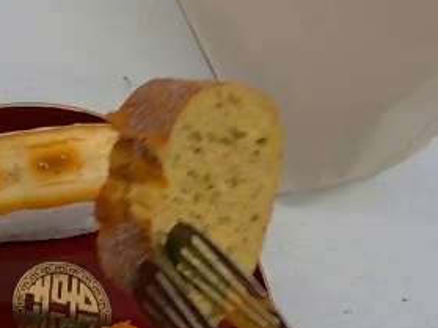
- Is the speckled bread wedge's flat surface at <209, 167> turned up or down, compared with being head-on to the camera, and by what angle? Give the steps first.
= Normal (right, down, forward): [0.65, -0.04, -0.76]
Result: 2° up
